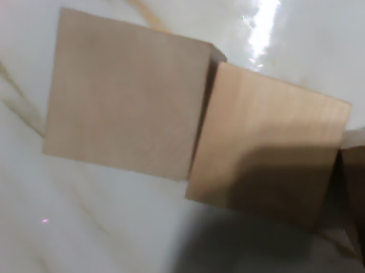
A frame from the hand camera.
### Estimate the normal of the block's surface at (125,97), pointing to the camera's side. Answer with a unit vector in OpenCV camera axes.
x=-0.16, y=0.10, z=-0.98

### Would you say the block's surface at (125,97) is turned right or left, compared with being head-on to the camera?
Left.

